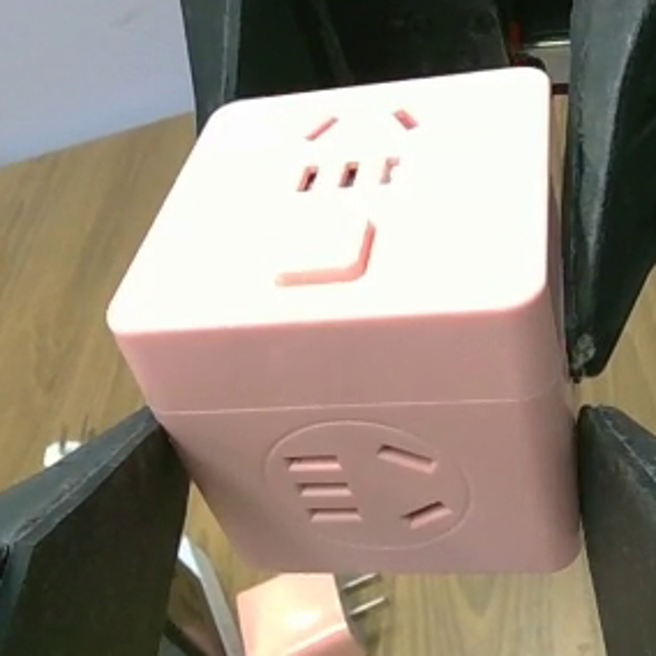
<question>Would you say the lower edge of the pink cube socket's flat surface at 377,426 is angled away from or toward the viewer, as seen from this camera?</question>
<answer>Away</answer>
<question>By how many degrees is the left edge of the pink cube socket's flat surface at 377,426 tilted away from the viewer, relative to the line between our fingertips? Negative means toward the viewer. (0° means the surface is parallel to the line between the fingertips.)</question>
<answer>7</answer>
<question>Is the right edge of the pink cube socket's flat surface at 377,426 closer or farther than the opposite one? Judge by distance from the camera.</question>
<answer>Closer</answer>
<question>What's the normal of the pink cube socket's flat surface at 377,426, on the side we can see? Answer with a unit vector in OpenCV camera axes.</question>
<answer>(-0.19, 0.63, -0.75)</answer>
